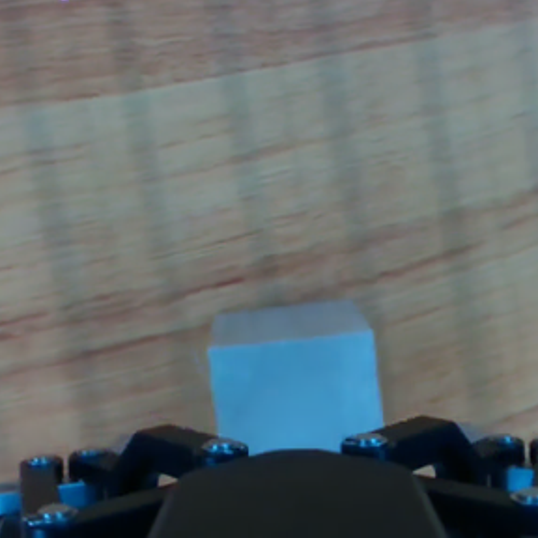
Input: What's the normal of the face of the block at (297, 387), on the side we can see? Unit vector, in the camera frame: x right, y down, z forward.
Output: (-0.01, 0.10, -0.99)
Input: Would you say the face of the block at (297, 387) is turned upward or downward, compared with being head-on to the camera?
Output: Downward
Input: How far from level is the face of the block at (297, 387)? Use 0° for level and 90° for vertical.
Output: 4 deg
